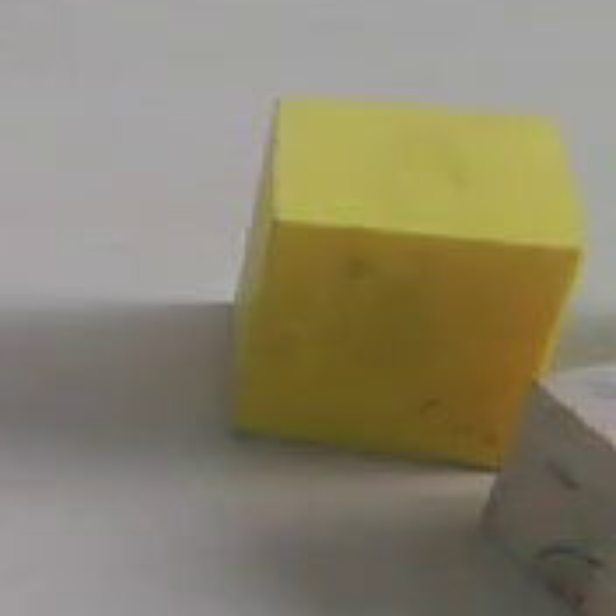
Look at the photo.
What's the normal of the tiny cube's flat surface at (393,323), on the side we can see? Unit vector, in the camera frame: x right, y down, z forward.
[-0.02, 0.55, -0.83]

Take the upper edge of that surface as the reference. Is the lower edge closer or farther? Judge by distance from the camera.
farther

